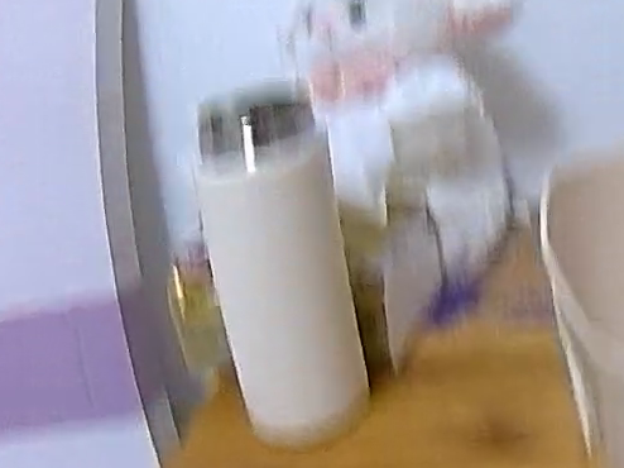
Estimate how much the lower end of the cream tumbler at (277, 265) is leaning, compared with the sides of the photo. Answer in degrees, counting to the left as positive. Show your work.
Ends: lower (315, 439); upper (252, 88)
Result: -10
